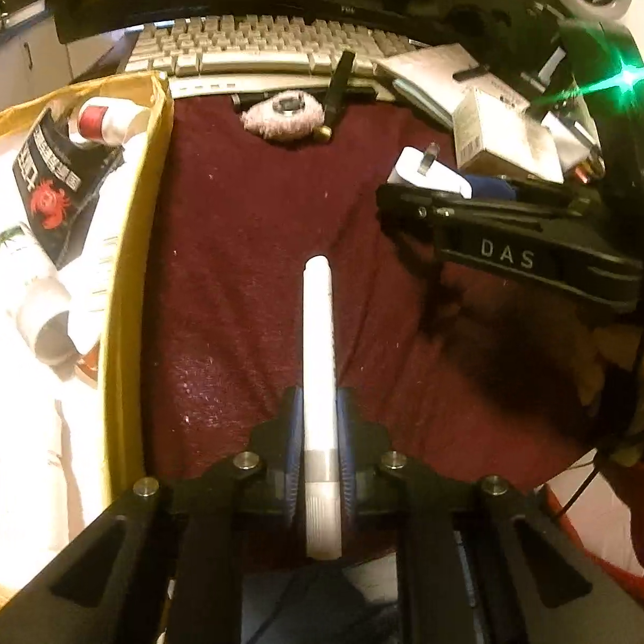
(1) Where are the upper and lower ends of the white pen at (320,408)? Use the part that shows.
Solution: (315,255) and (325,559)
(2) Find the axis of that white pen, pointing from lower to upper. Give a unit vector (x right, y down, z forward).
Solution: [-0.03, -0.83, 0.55]
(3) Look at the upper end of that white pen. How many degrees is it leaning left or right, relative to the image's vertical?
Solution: left by 2 degrees
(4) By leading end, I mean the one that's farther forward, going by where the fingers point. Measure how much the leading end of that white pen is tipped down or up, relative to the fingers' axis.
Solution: up by 39 degrees
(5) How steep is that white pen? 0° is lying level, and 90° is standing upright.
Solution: 8 degrees
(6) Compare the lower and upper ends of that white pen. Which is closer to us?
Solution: lower
